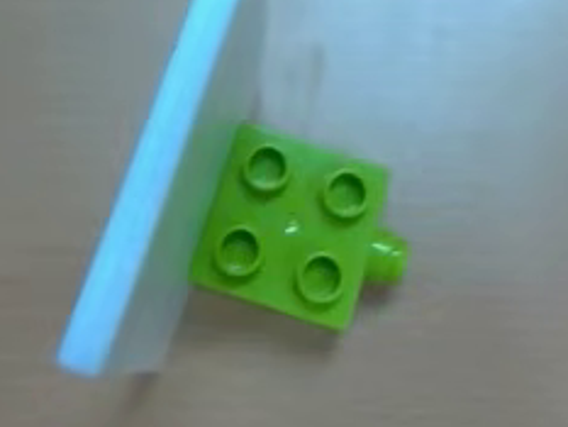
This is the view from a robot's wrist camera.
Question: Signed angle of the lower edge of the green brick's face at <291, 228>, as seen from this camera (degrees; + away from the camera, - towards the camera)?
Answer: 0

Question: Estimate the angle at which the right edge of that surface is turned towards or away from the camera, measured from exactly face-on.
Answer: Away from the camera by 3 degrees

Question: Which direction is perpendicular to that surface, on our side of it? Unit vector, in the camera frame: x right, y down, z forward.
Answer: [0.05, -0.01, -1.00]

